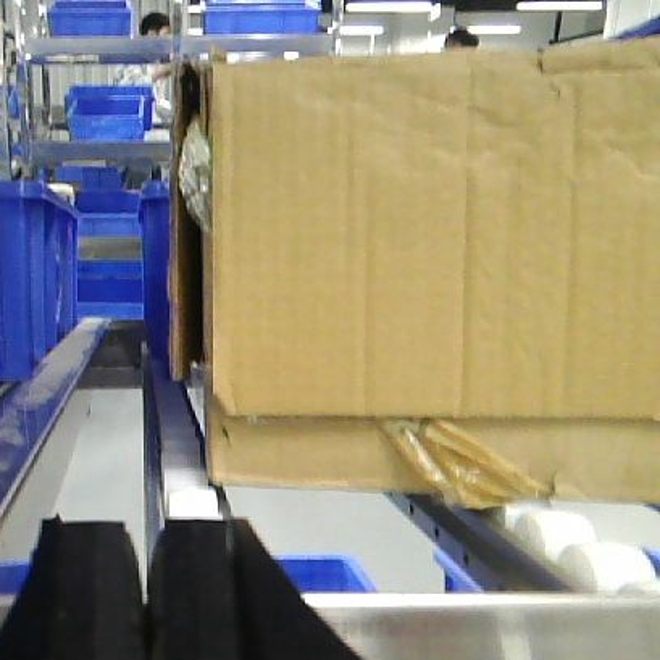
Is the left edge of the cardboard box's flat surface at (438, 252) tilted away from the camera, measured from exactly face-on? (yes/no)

No.

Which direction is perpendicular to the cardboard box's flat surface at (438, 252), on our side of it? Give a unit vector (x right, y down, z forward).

x=0.11, y=0.05, z=-0.99

